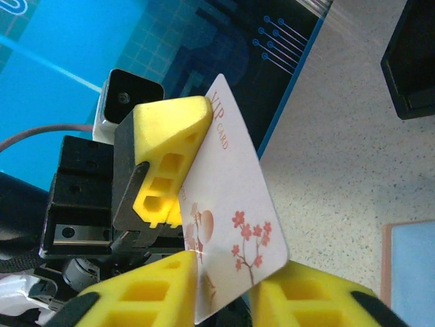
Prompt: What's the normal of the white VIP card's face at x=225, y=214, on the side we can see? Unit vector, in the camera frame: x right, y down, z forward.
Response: x=-0.84, y=-0.19, z=-0.50

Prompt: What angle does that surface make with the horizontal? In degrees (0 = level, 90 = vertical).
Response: 21°

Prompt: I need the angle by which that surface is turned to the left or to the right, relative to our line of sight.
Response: left by 56°

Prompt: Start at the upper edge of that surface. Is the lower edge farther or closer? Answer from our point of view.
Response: closer

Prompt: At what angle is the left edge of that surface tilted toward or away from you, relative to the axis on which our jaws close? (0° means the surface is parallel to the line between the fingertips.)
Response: away by 57°

